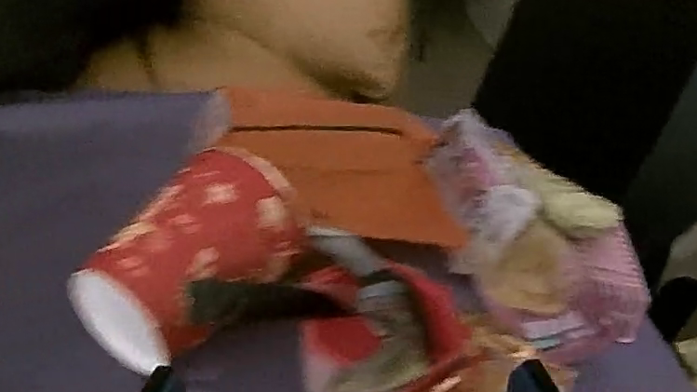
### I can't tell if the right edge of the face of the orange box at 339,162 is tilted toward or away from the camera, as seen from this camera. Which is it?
away

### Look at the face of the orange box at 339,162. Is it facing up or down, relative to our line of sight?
up

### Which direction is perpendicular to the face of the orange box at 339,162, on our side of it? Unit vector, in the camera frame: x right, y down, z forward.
[0.23, -0.65, -0.73]

